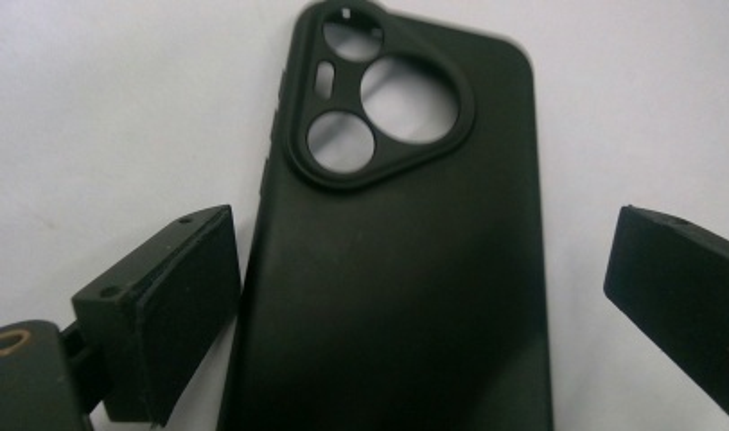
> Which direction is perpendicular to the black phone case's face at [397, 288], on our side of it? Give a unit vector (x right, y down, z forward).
x=0.13, y=-0.26, z=-0.96
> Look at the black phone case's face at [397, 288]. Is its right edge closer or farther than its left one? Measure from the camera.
farther
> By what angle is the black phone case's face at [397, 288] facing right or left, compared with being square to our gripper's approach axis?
12 degrees right
